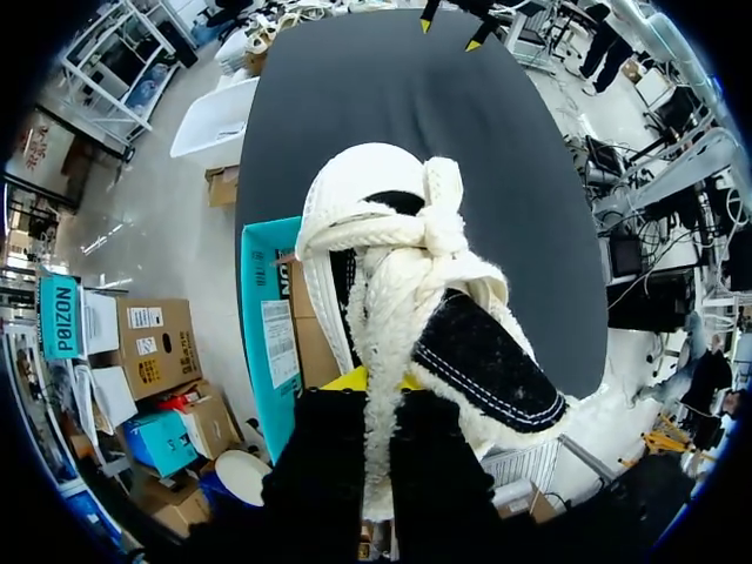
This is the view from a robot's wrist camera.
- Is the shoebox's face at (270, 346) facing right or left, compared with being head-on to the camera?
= right
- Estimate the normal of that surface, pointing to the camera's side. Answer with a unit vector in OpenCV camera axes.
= [0.99, -0.11, -0.11]
